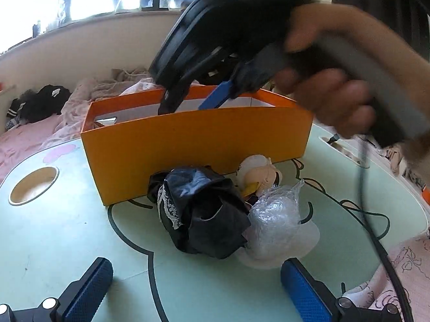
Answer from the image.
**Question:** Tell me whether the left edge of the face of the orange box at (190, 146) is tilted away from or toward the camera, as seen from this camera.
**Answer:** Toward the camera.

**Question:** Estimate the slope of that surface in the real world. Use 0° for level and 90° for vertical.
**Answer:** 90 deg.

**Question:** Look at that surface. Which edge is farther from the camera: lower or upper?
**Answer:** The lower edge.

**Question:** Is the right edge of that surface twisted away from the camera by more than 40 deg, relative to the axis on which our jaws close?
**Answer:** Nope.

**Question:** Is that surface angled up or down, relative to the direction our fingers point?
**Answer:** Down.

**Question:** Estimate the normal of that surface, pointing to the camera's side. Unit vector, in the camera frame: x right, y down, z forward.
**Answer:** [0.47, 0.46, -0.75]

